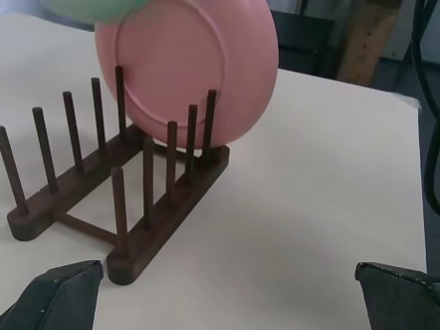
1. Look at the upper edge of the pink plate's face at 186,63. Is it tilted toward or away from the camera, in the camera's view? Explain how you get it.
Normal (right, down, forward): (-0.36, 0.44, -0.82)
Result: Toward.
